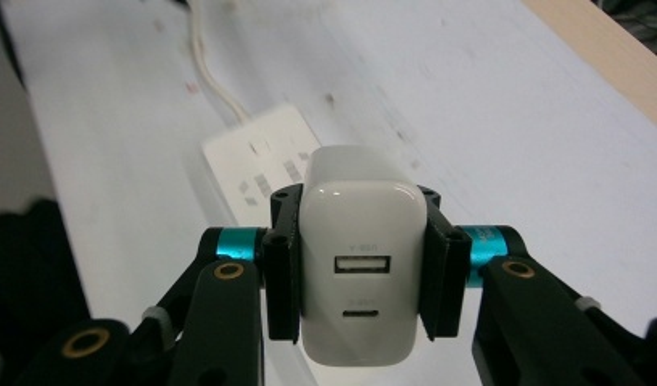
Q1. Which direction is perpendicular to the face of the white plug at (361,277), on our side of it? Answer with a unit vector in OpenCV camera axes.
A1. x=0.03, y=0.26, z=-0.97

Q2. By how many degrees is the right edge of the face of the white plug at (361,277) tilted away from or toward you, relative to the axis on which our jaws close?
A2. toward me by 1 deg

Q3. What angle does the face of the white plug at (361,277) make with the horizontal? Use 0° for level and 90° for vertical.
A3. 41 deg

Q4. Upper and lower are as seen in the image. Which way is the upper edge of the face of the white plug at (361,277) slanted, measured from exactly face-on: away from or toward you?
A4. toward me

